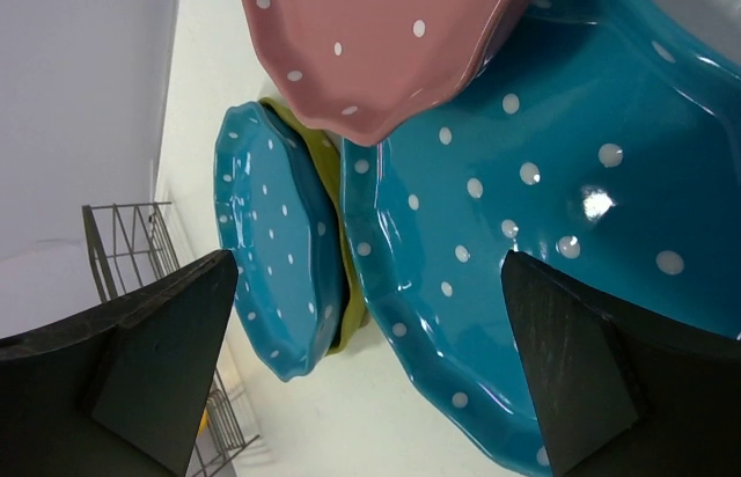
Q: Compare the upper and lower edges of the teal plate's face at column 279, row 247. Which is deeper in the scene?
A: lower
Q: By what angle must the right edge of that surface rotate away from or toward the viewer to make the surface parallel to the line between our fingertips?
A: turn it 56° away from the viewer
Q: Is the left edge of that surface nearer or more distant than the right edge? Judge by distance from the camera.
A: more distant
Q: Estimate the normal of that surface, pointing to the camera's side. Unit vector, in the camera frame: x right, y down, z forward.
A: [-0.84, 0.19, -0.51]
